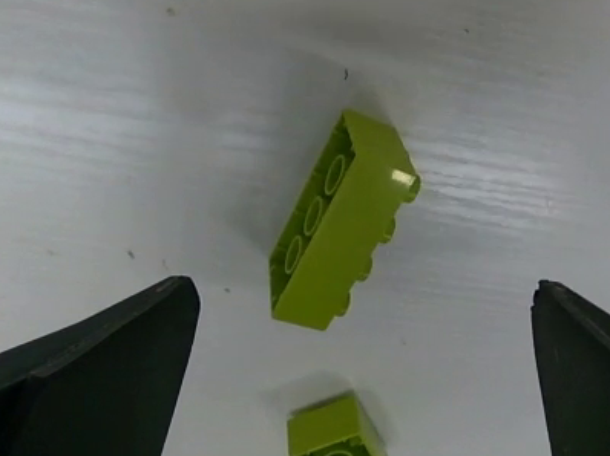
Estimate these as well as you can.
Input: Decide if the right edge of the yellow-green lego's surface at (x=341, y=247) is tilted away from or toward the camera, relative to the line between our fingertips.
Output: away
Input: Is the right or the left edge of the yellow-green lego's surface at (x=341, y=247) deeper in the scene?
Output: right
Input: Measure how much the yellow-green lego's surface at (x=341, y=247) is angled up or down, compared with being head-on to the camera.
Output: 35° down
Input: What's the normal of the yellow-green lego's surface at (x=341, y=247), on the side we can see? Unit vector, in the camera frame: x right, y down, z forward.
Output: x=0.08, y=0.55, z=-0.83
